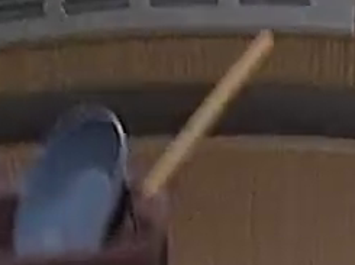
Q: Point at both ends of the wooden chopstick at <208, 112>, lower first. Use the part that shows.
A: <146, 195> and <273, 33>
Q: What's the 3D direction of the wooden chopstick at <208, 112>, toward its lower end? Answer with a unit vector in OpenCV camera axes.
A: (-0.53, 0.77, -0.36)
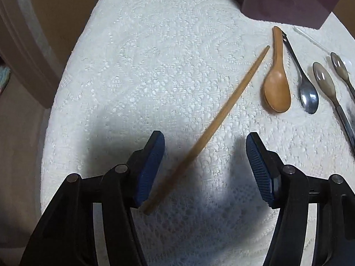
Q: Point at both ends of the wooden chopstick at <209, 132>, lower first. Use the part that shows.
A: <144, 213> and <268, 45>
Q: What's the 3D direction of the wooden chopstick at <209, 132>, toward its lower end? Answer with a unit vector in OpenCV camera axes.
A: (-0.62, 0.74, -0.26)
